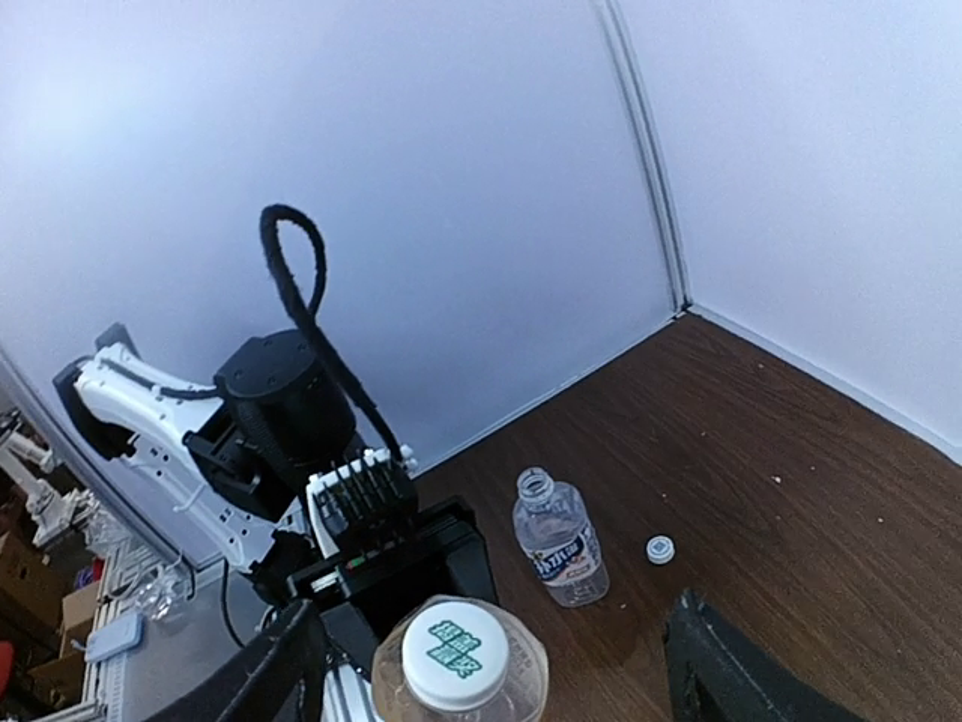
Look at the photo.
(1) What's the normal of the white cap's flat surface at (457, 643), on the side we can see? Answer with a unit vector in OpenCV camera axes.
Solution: [0.01, -0.66, -0.75]
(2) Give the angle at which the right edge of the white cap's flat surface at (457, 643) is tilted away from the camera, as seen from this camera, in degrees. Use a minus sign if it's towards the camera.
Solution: -2
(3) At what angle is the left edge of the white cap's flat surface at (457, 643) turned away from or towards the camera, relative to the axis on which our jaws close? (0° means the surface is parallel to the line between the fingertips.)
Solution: 2° towards the camera
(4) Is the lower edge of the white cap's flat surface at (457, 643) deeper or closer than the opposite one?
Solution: Closer
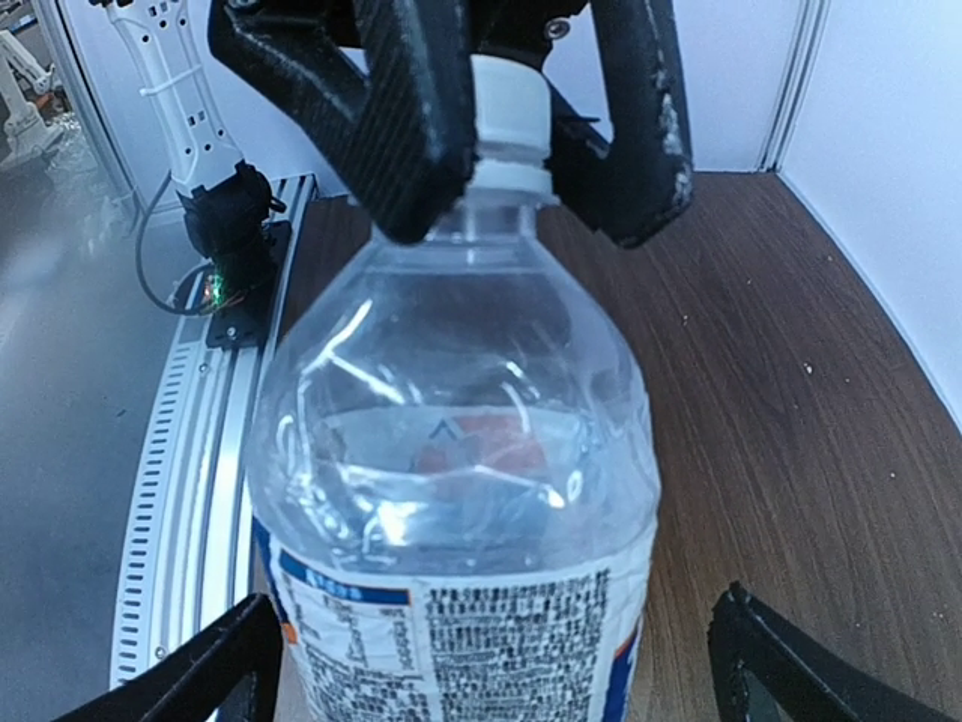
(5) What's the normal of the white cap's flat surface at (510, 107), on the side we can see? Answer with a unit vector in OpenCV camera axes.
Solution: [0.59, 0.00, -0.80]
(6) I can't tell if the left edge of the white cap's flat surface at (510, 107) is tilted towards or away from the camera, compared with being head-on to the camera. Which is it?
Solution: Towards the camera
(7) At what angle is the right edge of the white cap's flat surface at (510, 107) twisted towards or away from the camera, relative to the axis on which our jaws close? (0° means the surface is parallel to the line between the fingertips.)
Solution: 38° away from the camera
